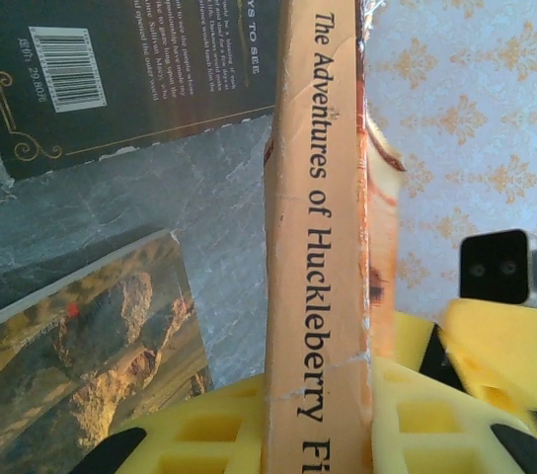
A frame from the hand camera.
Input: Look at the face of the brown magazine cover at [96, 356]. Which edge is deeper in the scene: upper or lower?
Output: lower
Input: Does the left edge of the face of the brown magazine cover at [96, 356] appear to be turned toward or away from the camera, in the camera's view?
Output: toward
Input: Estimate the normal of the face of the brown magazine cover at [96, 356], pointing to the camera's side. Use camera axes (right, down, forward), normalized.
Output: x=0.87, y=0.09, z=-0.49
